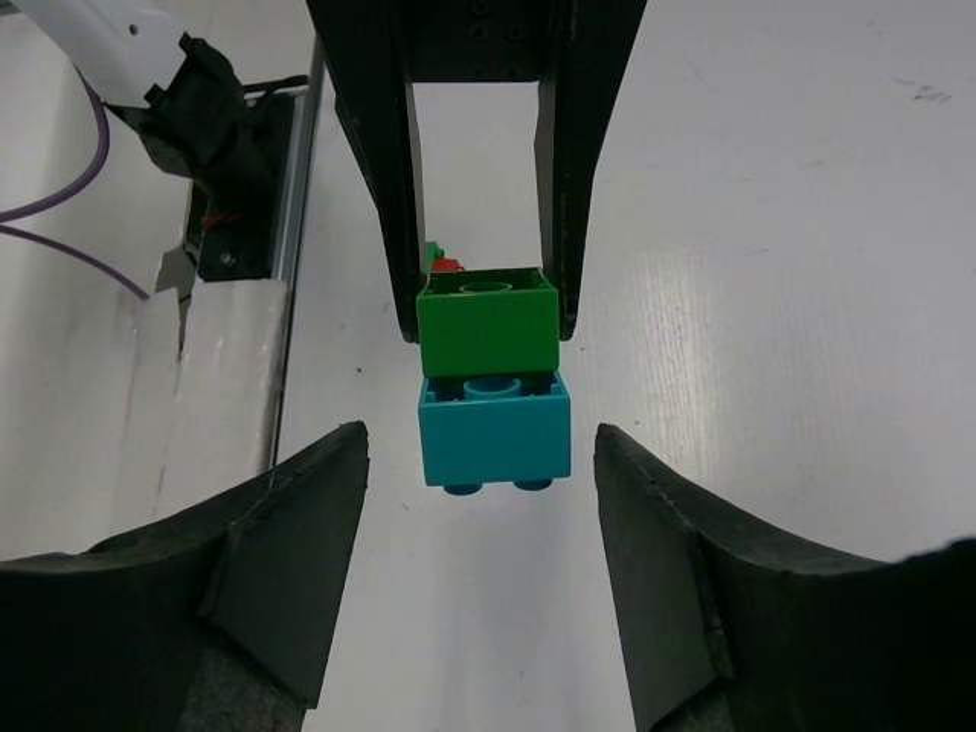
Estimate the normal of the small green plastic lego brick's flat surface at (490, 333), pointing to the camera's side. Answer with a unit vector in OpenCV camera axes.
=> x=0.03, y=0.31, z=-0.95
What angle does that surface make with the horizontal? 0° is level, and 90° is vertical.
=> 39 deg
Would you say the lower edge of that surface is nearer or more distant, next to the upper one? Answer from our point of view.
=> more distant
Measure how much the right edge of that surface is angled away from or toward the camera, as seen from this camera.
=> 2 deg away
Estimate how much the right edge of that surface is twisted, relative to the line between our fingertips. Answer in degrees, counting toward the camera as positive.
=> -3
